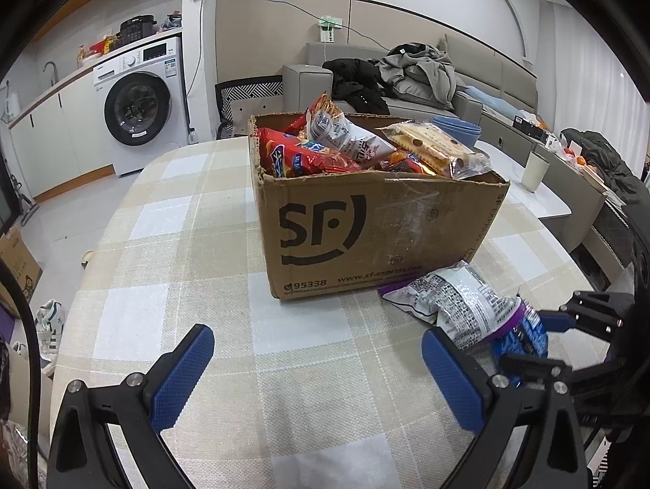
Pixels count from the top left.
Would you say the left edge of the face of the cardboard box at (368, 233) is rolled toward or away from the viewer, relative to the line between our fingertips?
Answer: Toward.
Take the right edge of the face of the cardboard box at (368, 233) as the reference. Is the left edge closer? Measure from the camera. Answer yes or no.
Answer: Yes.
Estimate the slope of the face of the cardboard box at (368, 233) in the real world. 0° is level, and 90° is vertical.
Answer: 90 deg.
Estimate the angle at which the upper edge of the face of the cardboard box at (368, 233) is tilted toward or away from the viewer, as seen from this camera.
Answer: Toward by 42 deg.
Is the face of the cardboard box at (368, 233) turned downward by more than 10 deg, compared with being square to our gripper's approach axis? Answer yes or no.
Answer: Yes.
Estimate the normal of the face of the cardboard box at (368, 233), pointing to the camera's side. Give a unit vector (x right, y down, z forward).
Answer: [0.21, 0.67, -0.72]
